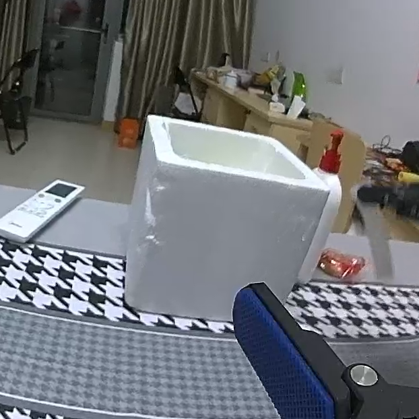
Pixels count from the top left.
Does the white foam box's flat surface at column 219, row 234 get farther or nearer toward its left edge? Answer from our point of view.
nearer

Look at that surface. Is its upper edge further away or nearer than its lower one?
nearer

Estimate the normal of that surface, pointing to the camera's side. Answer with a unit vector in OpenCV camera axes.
(0.19, 0.43, -0.88)

